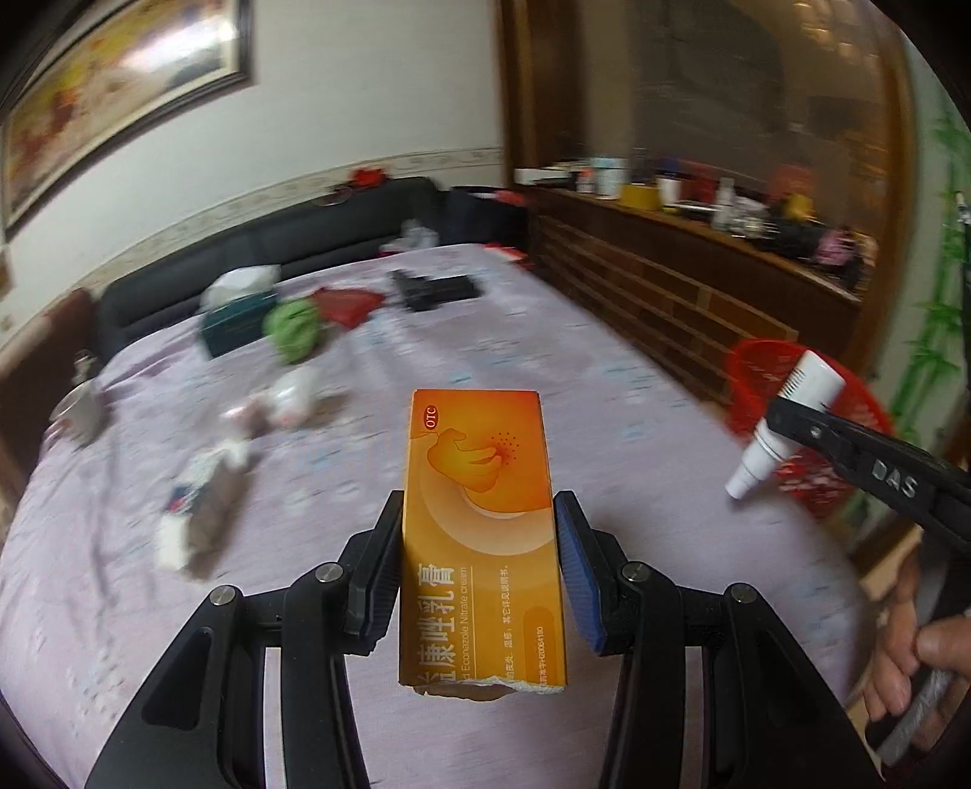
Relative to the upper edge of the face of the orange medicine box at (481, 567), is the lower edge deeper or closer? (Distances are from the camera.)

Closer.

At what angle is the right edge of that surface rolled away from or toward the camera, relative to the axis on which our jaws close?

3° away from the camera.

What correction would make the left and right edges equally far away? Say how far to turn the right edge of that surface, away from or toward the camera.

Turn it 3° toward the camera.

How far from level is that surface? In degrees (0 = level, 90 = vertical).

14°.

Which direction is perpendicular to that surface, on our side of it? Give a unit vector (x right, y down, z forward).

[0.06, -0.66, -0.75]

